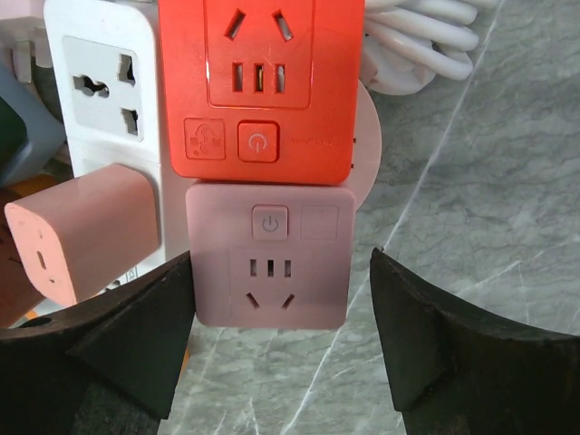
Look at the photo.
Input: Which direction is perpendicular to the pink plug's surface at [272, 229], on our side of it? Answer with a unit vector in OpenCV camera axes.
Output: x=-0.02, y=0.36, z=-0.93
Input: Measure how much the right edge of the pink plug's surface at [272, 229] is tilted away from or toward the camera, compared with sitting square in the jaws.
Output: 0°
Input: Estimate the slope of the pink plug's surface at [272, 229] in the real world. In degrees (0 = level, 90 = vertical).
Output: 1°
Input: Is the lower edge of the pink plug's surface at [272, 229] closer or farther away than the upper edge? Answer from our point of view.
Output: farther away
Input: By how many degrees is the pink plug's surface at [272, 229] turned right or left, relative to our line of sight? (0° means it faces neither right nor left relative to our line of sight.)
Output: left by 4°
